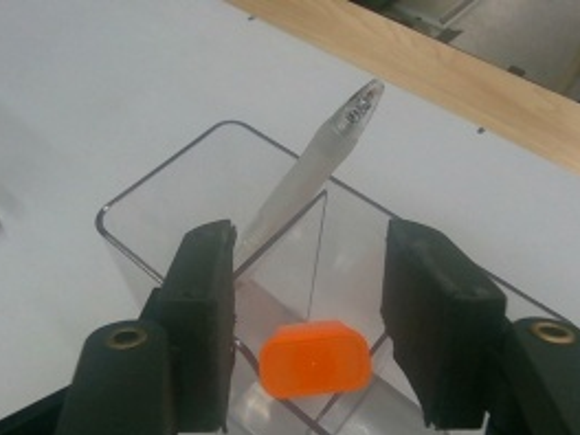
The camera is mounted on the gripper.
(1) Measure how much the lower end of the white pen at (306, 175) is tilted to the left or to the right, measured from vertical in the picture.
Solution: left by 39°
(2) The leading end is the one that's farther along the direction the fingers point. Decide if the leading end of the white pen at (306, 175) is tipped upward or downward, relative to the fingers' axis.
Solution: down
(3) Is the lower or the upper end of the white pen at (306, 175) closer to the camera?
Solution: upper
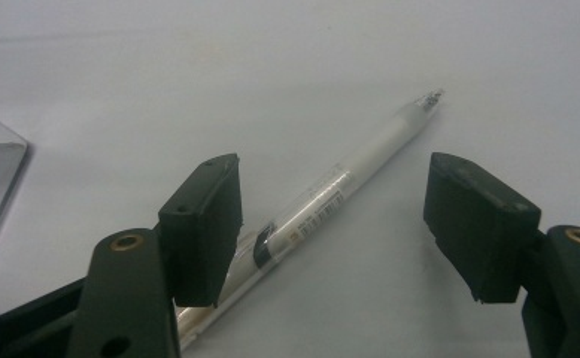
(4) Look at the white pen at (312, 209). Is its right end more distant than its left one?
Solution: yes
